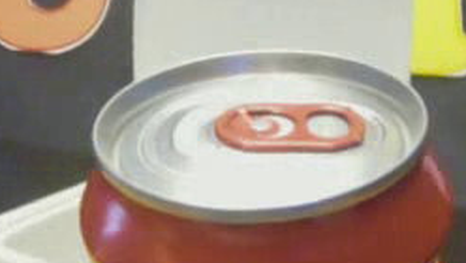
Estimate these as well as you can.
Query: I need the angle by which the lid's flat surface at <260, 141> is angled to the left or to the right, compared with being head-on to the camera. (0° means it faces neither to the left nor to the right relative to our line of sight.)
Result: 3° to the left
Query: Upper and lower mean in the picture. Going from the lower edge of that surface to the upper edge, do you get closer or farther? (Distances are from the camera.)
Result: farther
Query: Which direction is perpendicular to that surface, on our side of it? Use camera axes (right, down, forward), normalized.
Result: x=-0.06, y=-0.79, z=-0.61
